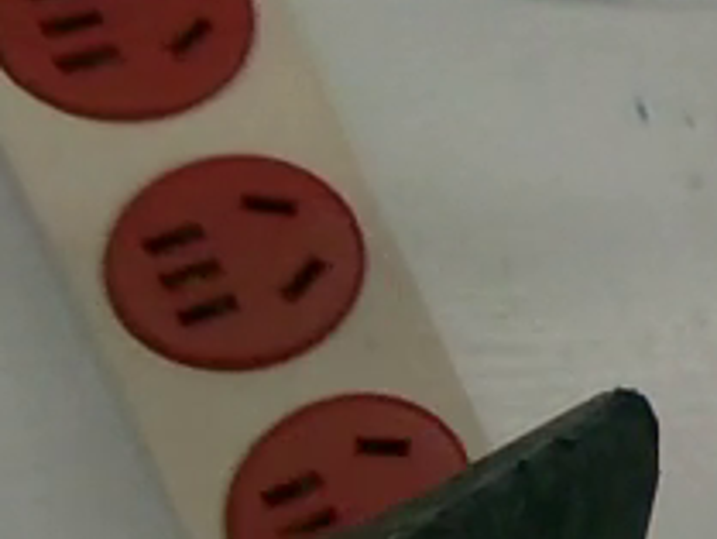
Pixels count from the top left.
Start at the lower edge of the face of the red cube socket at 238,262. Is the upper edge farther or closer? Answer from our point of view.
farther
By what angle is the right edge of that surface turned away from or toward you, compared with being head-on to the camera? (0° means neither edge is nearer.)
away by 4 deg
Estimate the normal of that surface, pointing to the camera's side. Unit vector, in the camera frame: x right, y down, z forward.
(0.13, -0.20, -0.97)
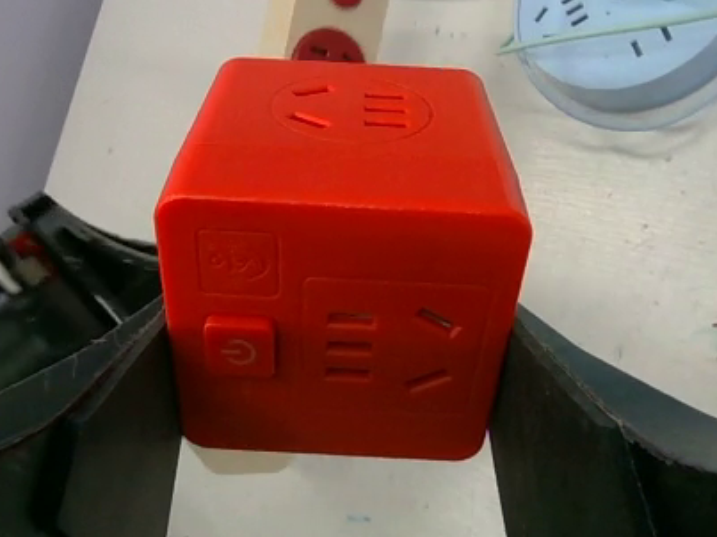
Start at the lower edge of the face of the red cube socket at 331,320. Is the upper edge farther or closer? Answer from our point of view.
closer
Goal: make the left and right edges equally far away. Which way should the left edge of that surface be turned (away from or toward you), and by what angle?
turn it toward me by 3 deg
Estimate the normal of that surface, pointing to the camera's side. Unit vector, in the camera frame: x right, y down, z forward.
(-0.01, 0.55, -0.84)
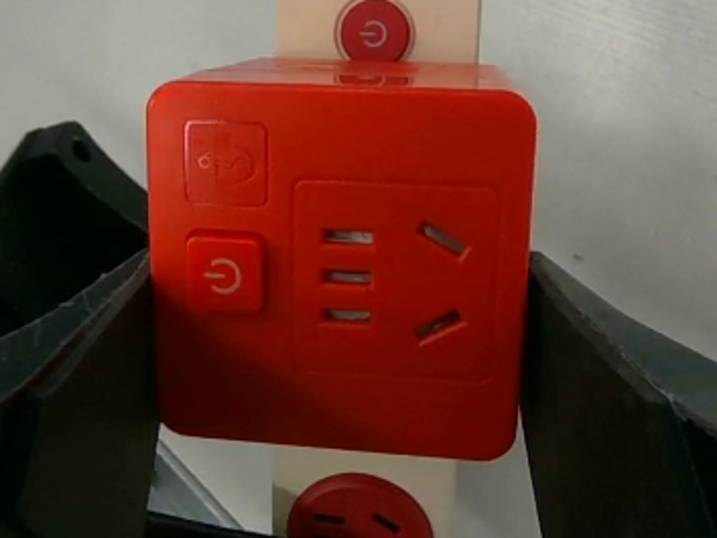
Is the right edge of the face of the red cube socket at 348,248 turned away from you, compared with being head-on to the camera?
nope
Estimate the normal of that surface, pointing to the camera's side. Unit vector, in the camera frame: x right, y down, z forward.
(-0.12, 0.33, -0.93)
